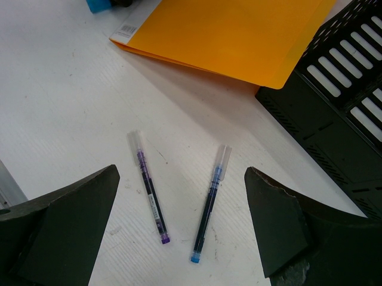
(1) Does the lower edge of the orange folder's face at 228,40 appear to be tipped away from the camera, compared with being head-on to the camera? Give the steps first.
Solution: Normal (right, down, forward): x=-0.28, y=-0.40, z=-0.87
Result: No
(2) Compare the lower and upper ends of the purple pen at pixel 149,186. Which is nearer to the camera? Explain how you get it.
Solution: Ends: upper 133,131; lower 166,243
Axis, lower to upper (right, down, forward): x=-0.32, y=-0.89, z=0.31
Result: Lower
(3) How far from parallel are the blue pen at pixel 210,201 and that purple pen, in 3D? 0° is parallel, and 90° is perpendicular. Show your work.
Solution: Ends: lower 193,262; upper 226,145
Axis, upper to lower (right, down, forward): x=-0.29, y=0.90, z=-0.32
Other ends: upper 133,131; lower 166,243
Other axis, lower to upper: x=-0.32, y=-0.89, z=0.31
Result: 36 degrees
